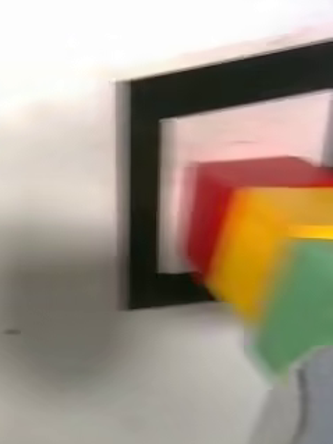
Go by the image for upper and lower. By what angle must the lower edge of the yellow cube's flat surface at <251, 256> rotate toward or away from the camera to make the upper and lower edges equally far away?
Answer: Turn it toward the camera by 1°
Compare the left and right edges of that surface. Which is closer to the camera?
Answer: Right
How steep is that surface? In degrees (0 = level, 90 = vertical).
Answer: 89°
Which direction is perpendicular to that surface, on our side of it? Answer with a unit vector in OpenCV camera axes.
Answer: x=-0.94, y=0.01, z=-0.33
